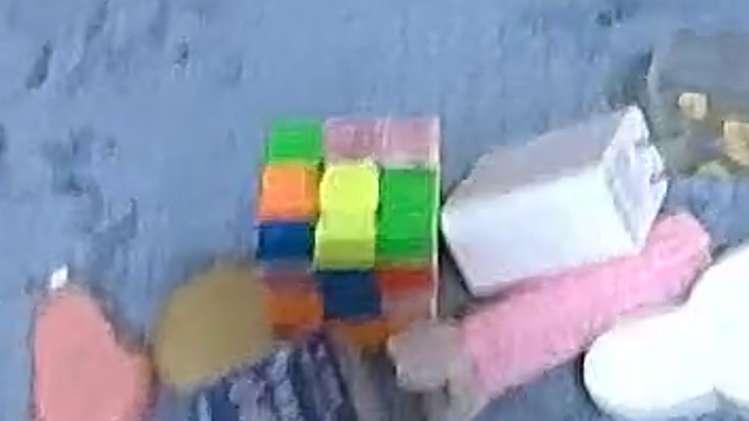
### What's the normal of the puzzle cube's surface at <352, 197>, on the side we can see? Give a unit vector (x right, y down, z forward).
[-0.06, -0.55, -0.84]

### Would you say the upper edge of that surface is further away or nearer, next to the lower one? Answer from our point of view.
further away

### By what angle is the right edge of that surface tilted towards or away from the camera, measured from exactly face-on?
towards by 5 deg

